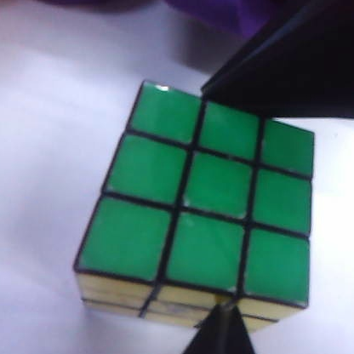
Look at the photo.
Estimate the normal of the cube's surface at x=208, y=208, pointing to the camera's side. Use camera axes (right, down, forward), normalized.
[0.12, -0.40, -0.91]
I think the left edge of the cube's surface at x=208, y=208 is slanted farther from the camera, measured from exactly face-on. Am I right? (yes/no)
No
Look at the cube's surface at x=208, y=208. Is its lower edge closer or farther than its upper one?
Closer
